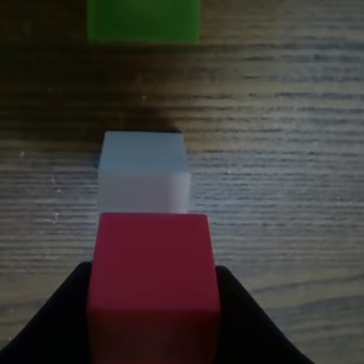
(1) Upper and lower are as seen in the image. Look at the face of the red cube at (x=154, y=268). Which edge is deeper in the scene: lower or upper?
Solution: The upper edge
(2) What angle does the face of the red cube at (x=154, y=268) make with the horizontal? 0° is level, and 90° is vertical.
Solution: 78 deg
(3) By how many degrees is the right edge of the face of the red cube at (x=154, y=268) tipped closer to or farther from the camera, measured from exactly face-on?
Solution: 4 deg farther from the camera
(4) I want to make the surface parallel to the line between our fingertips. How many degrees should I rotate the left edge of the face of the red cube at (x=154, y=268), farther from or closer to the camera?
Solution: Turn it 4 deg farther from the camera
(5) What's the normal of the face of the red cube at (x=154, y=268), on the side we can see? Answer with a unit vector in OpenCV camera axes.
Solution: [0.10, -0.72, -0.68]
